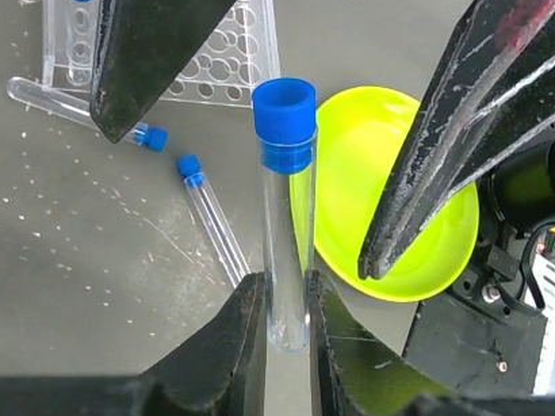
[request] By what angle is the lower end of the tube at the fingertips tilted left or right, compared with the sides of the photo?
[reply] 2° right.
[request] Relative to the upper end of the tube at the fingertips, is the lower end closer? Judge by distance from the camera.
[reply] No.
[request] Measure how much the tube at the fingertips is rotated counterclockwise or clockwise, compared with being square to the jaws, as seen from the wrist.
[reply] 1° counterclockwise.
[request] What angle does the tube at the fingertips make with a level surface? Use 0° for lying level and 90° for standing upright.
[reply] 50°.
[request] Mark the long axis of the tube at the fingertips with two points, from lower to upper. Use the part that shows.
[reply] <292, 351> and <284, 79>
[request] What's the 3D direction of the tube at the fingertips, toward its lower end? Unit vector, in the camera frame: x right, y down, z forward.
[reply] [0.04, 0.73, 0.69]
